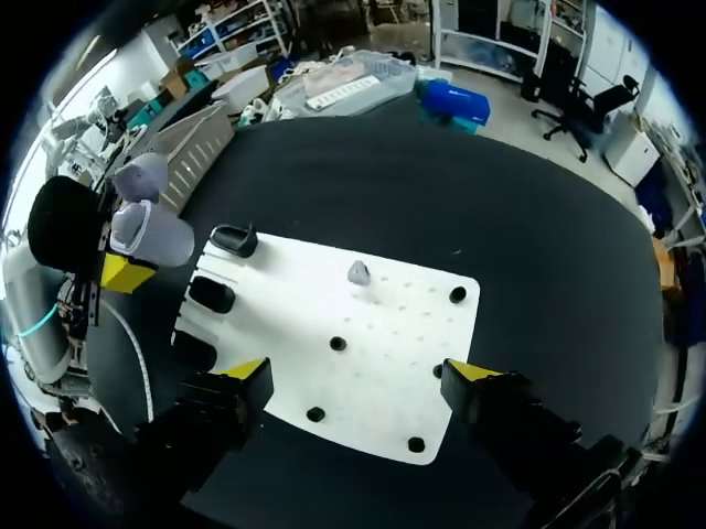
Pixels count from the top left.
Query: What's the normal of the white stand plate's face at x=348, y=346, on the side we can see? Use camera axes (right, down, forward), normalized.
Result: (-0.18, -0.40, -0.90)
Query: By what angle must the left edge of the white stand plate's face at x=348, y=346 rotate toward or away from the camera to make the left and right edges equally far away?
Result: turn it 12° toward the camera
